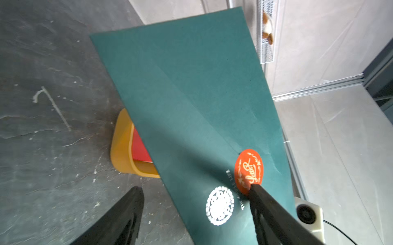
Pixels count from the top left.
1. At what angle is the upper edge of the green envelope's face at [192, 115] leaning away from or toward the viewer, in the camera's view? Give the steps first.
Normal (right, down, forward): (0.46, -0.10, -0.88)
Result: away from the viewer by 9°
